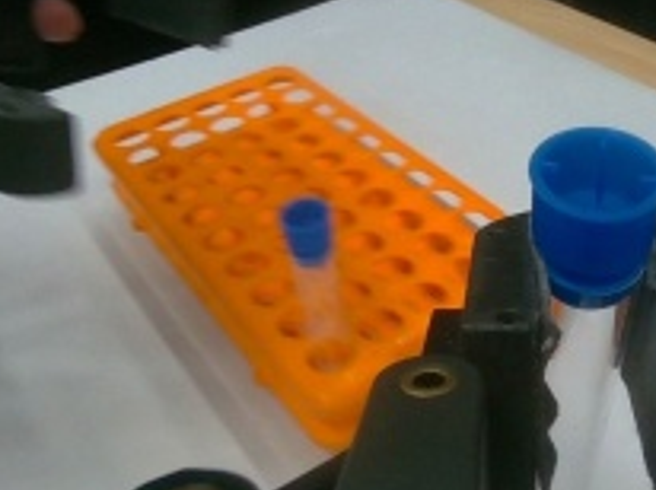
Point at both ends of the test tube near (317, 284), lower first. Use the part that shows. (334, 370) and (301, 198)
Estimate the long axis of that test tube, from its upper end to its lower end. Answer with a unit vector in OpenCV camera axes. (0.11, 0.67, 0.73)
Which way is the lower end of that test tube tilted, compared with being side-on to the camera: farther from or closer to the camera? Farther
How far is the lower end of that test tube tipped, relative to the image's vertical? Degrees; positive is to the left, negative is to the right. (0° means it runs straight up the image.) -11
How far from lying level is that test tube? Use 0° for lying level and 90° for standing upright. 83°
